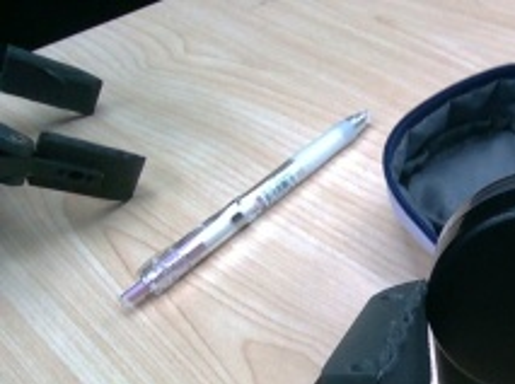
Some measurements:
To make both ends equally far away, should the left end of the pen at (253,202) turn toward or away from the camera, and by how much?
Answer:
turn it away from the camera by 20°
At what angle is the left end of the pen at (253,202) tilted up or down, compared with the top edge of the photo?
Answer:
down by 38°
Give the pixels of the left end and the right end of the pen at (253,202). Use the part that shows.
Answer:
(122,303) and (368,114)
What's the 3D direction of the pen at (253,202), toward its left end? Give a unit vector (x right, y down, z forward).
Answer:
[-0.72, 0.60, -0.34]
